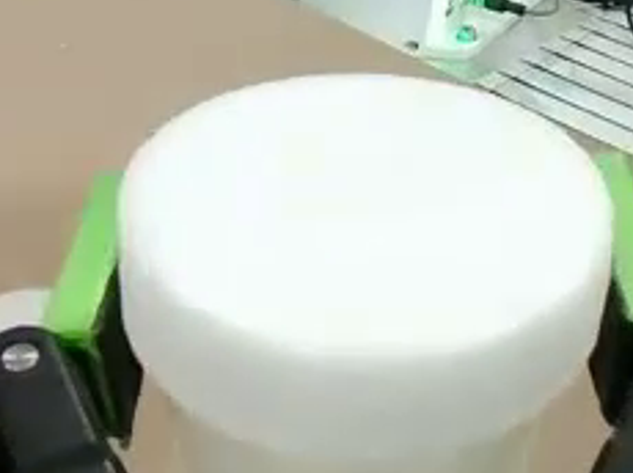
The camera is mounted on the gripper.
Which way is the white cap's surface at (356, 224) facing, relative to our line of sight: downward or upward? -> Upward
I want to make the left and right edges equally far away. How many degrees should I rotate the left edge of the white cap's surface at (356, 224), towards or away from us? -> Turn it towards us by 5°
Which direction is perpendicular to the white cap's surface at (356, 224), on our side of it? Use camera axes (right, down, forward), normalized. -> (-0.07, -0.77, -0.63)
